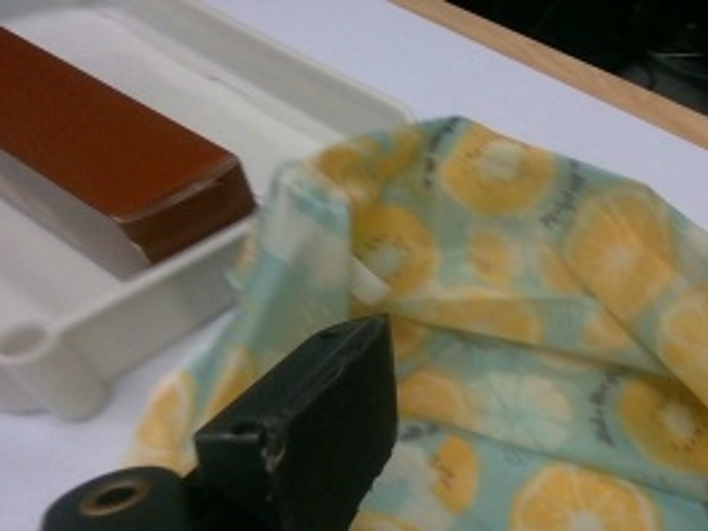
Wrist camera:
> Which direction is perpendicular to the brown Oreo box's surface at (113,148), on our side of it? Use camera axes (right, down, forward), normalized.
[-0.17, -0.69, -0.70]
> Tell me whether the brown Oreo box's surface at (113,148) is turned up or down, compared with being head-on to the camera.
Up.
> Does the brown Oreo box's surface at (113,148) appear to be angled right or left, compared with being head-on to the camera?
Left.
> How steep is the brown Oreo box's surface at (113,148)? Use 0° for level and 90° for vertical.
5 deg.
